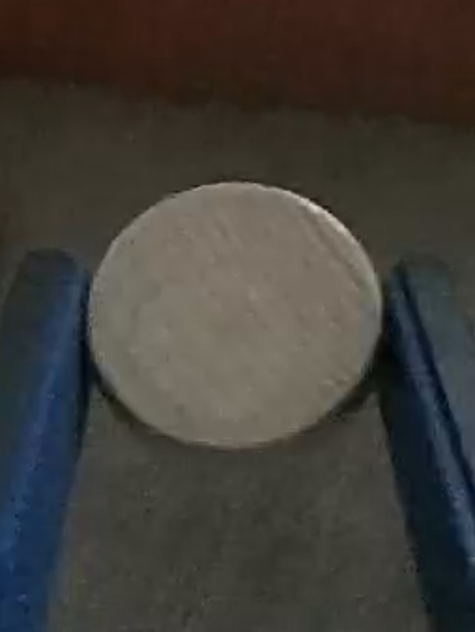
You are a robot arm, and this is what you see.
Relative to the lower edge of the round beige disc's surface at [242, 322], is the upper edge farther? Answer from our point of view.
yes

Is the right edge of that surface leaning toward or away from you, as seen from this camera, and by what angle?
toward me by 4°

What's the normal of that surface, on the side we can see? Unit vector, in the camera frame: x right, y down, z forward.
(-0.07, -0.36, -0.93)

